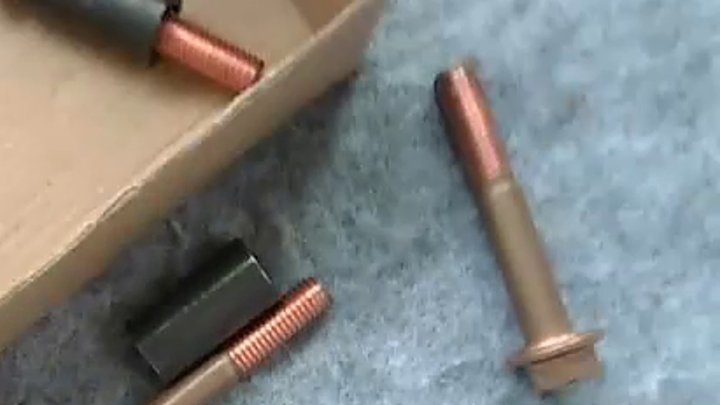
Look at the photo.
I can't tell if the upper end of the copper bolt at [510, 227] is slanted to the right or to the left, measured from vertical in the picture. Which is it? Left.
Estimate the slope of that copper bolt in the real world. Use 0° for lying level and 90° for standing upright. 6 degrees.
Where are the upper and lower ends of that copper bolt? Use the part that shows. [450, 68] and [570, 385]
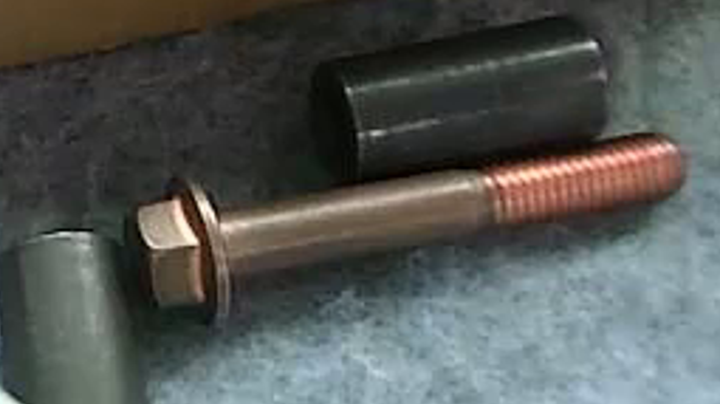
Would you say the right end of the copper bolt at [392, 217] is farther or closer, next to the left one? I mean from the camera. Farther.
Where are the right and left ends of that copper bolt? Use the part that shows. [685, 162] and [138, 264]
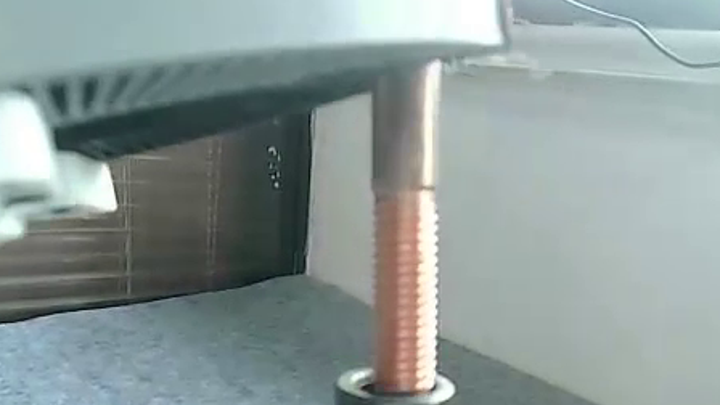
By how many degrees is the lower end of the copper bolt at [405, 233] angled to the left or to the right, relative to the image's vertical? 0 degrees.
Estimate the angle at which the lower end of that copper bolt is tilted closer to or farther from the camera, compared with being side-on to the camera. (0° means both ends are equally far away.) 7 degrees farther.
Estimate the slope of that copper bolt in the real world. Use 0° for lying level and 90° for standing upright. 83 degrees.
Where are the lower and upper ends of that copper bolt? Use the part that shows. [405, 393] and [405, 62]
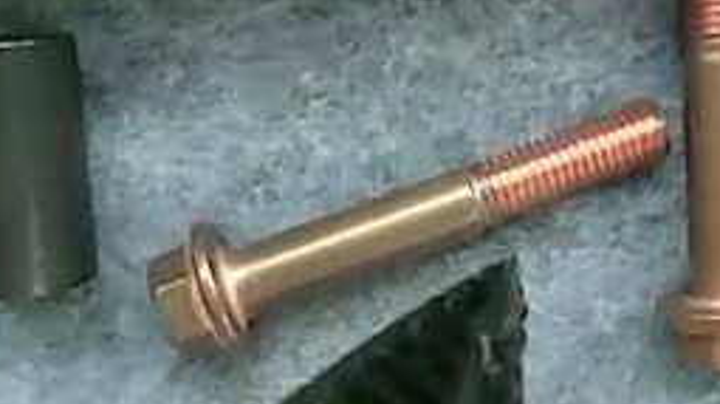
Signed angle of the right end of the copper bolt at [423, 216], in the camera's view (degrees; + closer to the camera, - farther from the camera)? 0
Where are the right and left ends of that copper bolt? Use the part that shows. [669, 125] and [159, 313]
